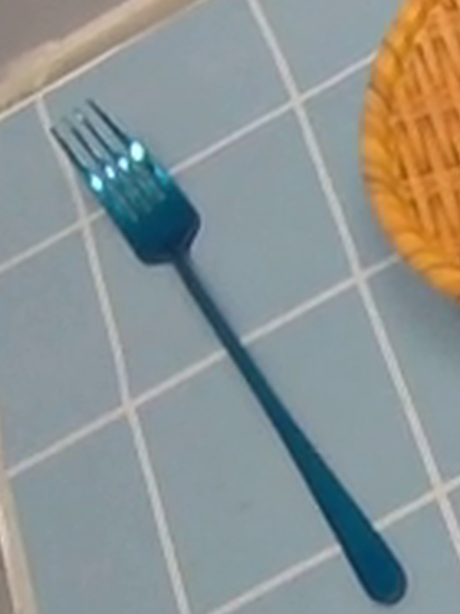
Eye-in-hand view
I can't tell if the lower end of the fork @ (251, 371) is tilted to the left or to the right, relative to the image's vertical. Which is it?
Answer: Right.
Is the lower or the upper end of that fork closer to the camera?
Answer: Lower.
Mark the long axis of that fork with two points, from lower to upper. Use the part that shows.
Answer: (398, 601) and (81, 105)
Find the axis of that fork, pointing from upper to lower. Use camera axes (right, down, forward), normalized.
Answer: (0.35, 0.60, -0.72)
